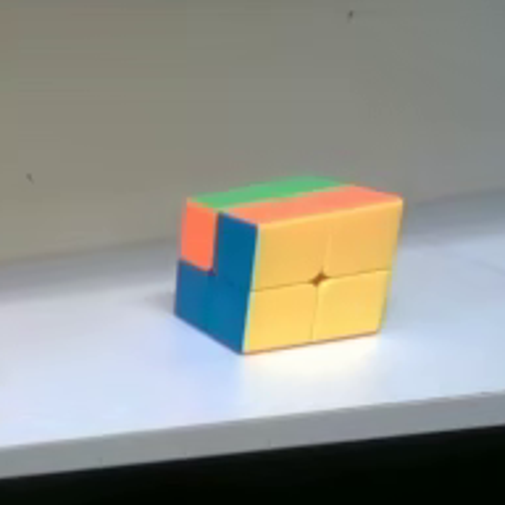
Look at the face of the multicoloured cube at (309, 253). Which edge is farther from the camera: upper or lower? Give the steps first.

Normal (right, down, forward): [0.47, 0.30, -0.83]
Result: the lower edge

